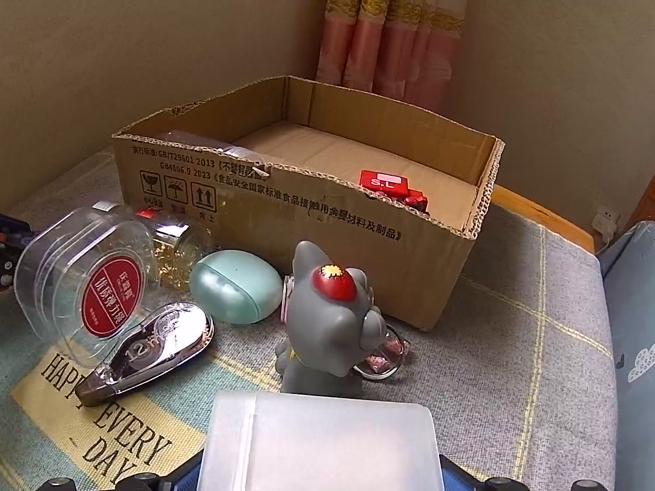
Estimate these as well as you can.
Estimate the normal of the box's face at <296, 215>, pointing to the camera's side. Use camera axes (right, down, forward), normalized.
[-0.40, 0.49, -0.77]
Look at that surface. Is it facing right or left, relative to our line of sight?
Left
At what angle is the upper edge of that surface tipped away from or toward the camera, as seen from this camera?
Toward by 29 degrees
